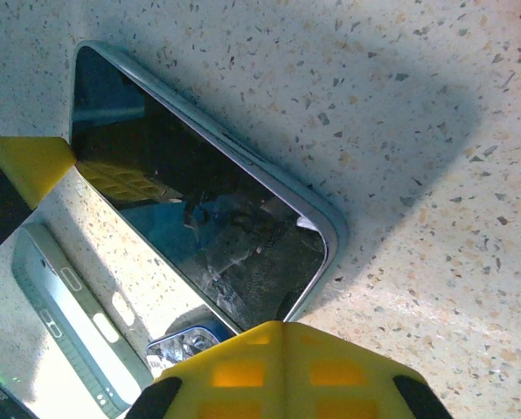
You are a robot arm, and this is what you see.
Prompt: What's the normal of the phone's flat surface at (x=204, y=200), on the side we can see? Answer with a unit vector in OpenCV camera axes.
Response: [-0.57, 0.25, -0.78]

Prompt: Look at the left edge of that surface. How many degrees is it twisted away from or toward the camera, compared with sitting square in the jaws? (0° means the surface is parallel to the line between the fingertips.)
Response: 31° away from the camera

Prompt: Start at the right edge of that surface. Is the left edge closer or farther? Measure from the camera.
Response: farther

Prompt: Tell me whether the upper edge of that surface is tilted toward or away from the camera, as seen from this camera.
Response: toward the camera

